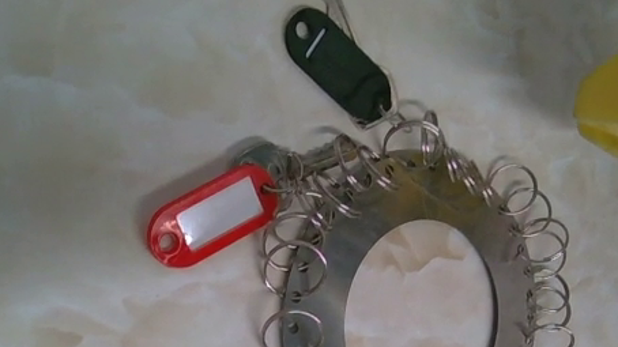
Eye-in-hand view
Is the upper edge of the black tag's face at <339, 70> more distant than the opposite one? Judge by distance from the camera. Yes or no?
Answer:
Yes
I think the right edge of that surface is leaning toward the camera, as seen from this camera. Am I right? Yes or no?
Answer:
No
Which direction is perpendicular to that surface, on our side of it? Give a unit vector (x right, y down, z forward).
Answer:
[0.46, -0.15, -0.88]
